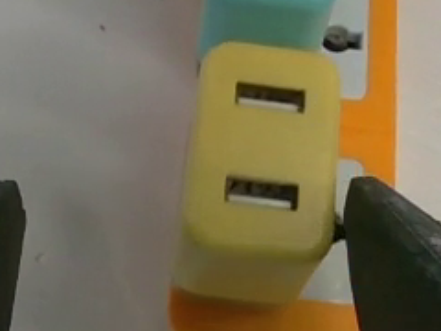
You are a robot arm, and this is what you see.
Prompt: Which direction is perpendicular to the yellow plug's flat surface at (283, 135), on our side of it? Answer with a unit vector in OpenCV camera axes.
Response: [0.03, -0.27, -0.96]

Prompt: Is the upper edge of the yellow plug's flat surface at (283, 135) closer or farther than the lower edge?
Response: Farther

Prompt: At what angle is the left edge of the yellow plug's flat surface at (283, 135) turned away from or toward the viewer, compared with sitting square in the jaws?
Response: 0°

